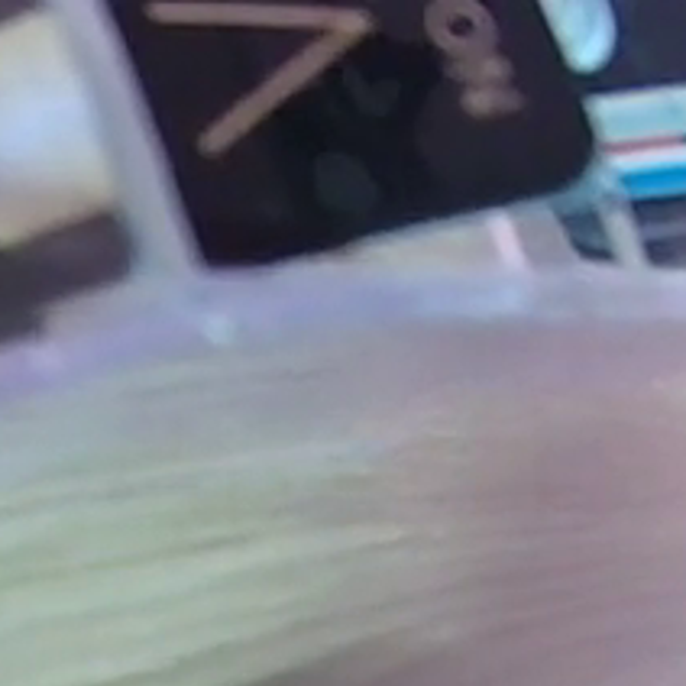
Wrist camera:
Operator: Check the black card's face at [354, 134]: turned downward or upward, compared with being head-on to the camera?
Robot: upward
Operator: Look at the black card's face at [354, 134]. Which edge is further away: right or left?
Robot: the left edge
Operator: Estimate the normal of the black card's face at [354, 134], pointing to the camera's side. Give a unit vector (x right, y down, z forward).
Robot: x=-0.22, y=-0.09, z=-0.97
